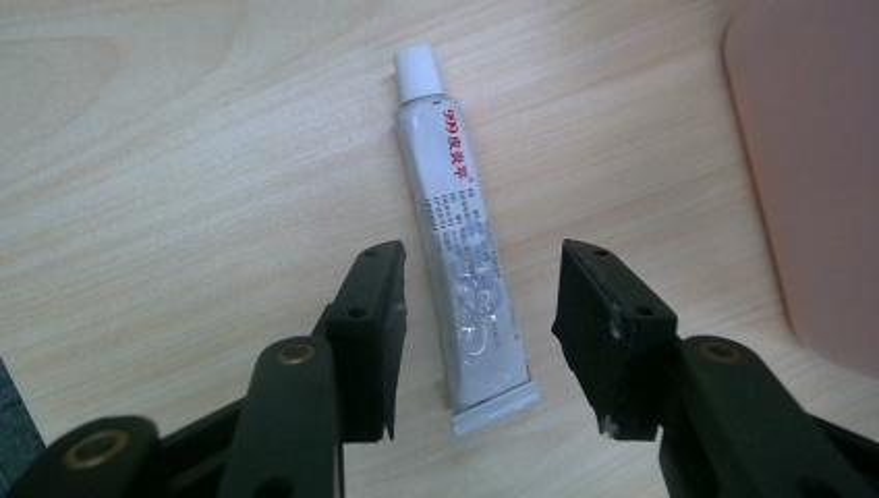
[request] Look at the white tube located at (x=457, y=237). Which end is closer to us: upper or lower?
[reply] The upper end.
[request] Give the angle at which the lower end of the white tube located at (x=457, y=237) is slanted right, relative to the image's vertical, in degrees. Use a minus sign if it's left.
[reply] 13
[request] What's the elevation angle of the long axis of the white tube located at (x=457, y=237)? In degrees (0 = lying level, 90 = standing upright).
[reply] 4°.
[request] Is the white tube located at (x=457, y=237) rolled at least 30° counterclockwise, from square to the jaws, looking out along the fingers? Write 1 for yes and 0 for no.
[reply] 0
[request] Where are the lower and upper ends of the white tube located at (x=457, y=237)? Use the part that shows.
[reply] (x=499, y=427) and (x=413, y=45)
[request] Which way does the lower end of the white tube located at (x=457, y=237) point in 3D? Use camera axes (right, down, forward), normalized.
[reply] x=0.22, y=0.96, z=0.19
